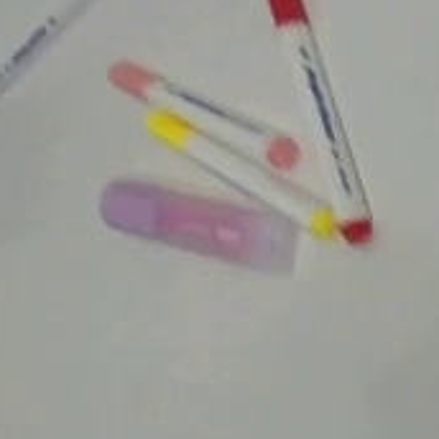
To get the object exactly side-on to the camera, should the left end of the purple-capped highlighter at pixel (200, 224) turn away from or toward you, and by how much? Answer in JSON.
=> {"turn": "toward", "degrees": 44}
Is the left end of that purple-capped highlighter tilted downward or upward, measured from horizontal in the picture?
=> up
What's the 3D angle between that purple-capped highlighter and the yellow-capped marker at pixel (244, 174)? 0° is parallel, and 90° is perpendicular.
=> 13°
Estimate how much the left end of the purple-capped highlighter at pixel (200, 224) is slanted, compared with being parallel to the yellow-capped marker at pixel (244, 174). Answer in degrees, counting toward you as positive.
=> 0
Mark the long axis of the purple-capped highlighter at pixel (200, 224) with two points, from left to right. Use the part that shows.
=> (102, 198) and (297, 249)
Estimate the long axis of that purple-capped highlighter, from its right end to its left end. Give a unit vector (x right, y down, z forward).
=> [-0.72, -0.18, 0.67]
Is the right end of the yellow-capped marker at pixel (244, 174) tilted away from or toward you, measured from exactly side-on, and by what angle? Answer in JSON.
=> {"direction": "toward", "degrees": 43}
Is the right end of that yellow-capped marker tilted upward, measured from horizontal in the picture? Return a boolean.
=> false
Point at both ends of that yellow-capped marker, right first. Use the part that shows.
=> (338, 228) and (147, 118)
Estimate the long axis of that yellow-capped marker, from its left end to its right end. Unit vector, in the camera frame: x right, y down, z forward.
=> [0.64, 0.39, -0.67]
